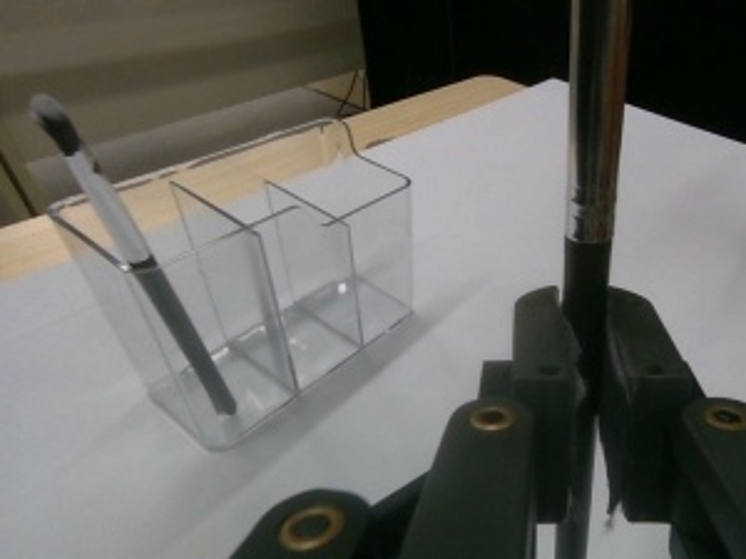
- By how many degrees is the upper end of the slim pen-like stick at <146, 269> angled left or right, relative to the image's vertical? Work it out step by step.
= Ends: upper <39, 94>; lower <232, 413>
Result: Left by 31 degrees
